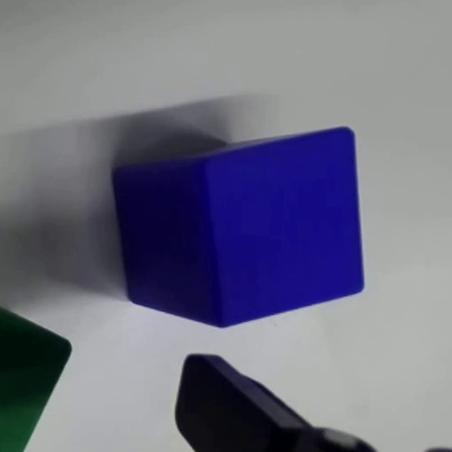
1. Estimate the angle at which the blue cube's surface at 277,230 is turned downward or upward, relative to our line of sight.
down by 5°
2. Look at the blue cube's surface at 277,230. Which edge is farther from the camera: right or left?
right
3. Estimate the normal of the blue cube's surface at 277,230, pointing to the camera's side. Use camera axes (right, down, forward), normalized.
(0.60, 0.05, -0.80)
